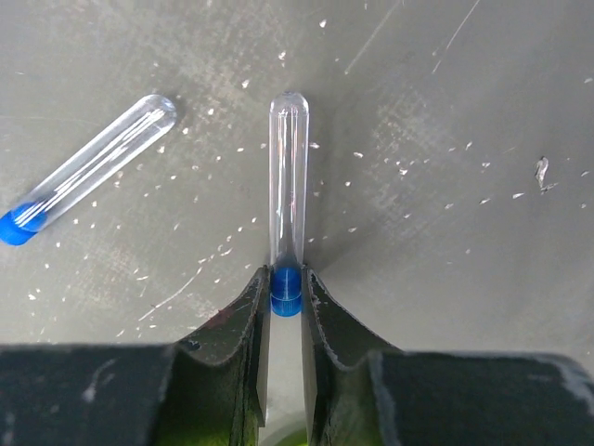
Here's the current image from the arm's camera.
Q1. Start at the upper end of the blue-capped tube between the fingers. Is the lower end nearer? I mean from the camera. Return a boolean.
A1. False

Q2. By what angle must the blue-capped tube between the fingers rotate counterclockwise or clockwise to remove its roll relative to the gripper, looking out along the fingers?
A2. 0°.

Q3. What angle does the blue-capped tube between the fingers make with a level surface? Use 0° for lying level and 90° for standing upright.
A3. 3°.

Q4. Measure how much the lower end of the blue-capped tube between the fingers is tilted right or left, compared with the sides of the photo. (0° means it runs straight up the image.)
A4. 0°.

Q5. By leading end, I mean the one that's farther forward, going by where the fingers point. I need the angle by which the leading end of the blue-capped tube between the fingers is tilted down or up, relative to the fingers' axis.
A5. Up by 64°.

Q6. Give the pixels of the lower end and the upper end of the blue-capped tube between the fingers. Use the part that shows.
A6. (286, 316) and (288, 92)

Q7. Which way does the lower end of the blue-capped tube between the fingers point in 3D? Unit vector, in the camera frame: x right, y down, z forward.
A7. x=-0.02, y=0.92, z=0.39

